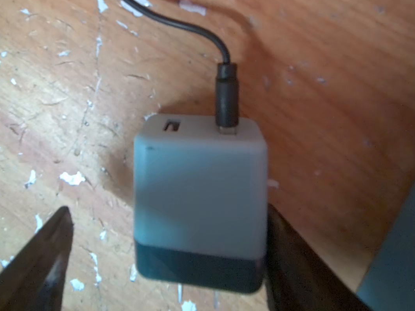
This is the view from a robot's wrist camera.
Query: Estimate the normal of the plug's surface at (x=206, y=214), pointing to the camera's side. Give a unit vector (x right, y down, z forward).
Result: [-0.03, 0.33, -0.94]
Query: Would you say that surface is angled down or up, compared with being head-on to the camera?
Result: down
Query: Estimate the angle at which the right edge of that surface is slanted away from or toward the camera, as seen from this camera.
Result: toward the camera by 3°
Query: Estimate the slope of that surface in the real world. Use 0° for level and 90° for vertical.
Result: 6°
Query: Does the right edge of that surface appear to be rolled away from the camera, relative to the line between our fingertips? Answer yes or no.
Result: no
